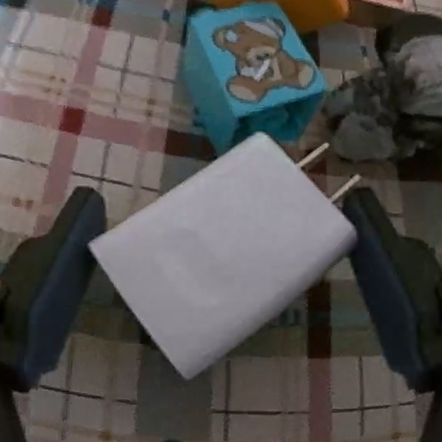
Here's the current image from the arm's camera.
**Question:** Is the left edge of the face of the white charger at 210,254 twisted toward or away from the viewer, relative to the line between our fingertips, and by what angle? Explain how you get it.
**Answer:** Normal (right, down, forward): x=-0.01, y=-0.29, z=-0.96
Line between the fingertips: x=1.00, y=0.00, z=0.01
Result: 1° away.

